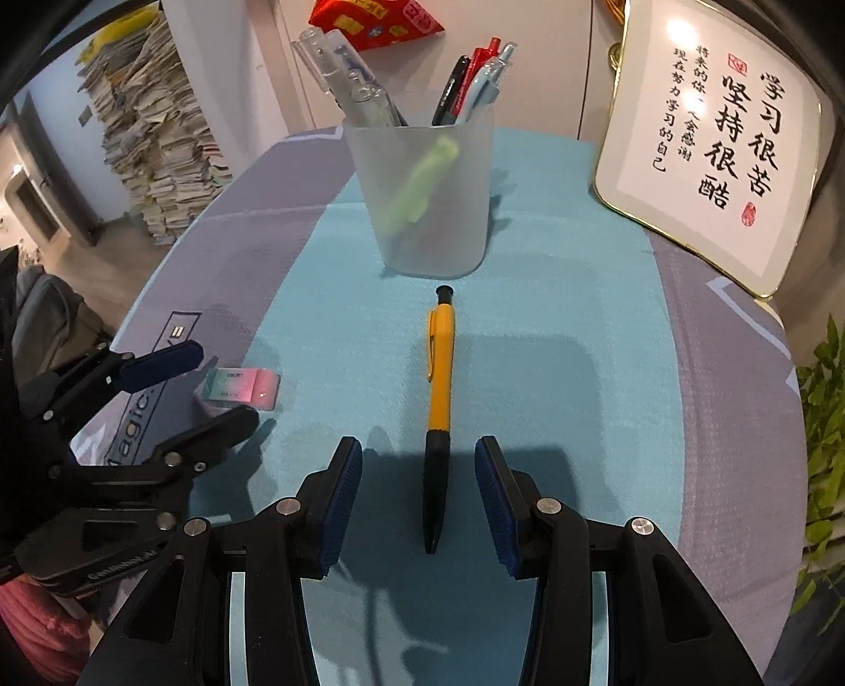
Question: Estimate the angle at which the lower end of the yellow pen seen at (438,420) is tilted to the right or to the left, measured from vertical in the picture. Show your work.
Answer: Ends: lower (432,553); upper (442,285)
Result: Left by 2°.

